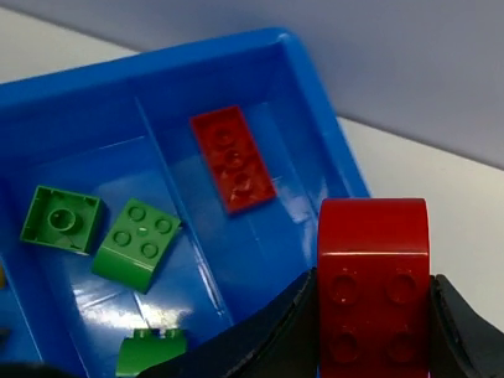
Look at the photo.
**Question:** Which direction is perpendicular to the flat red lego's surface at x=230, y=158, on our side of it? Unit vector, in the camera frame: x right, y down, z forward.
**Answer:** (0.03, -0.19, -0.98)

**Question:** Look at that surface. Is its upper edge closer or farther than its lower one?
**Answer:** Farther.

